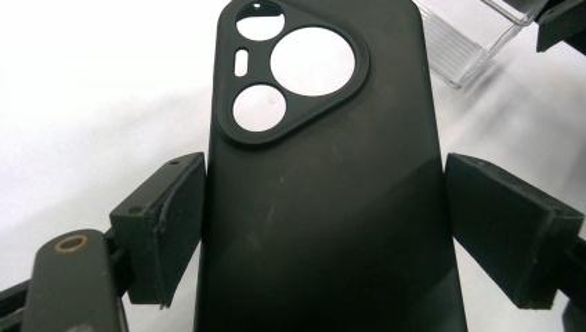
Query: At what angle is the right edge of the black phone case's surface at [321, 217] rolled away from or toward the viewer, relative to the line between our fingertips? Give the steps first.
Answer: Normal (right, down, forward): (0.01, -0.28, -0.96)
Line between the fingertips: (1.00, 0.01, 0.00)
Result: Away from the viewer by 1°.
